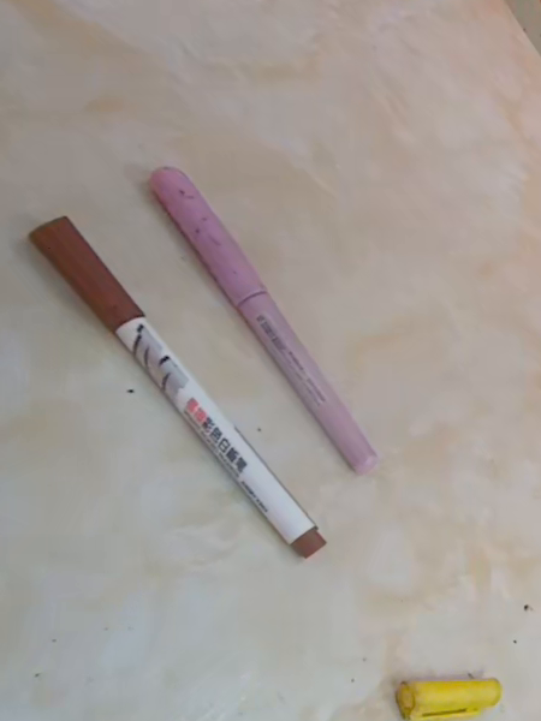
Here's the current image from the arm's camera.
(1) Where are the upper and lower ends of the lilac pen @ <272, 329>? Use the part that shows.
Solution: <160, 168> and <370, 469>
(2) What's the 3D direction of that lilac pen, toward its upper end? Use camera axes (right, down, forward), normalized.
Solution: (-0.51, -0.83, 0.22)
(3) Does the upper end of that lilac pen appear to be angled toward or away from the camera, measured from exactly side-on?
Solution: Away from the camera.
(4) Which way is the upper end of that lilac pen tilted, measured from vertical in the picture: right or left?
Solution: Left.
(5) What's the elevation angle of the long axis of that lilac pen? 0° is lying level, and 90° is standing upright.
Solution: 2°.
